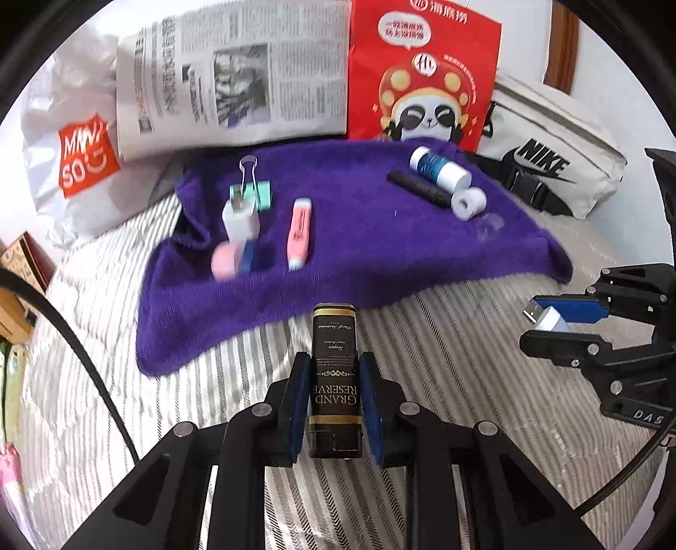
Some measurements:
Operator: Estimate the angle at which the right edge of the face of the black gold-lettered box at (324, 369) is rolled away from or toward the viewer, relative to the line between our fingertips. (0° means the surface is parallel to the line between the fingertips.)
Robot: 2 deg toward.
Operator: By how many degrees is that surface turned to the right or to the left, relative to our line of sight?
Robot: 3 deg left.
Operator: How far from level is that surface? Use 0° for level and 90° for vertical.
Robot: 7 deg.
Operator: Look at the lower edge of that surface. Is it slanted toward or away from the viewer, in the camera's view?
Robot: Toward.
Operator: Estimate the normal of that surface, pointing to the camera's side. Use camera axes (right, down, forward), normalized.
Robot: x=-0.01, y=-0.57, z=-0.82
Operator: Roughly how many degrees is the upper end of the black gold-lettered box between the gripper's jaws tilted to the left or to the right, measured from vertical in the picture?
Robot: 0 deg.
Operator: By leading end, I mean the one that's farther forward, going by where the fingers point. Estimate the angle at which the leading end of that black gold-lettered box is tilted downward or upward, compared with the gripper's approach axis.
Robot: 45 deg up.
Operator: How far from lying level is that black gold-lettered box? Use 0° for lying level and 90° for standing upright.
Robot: 8 deg.
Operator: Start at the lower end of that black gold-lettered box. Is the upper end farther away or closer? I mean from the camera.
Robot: Farther away.
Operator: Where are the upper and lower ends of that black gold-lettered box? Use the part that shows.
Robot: (334, 303) and (335, 459)
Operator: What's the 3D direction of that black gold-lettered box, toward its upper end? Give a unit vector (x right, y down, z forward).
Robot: x=-0.01, y=-0.83, z=0.56
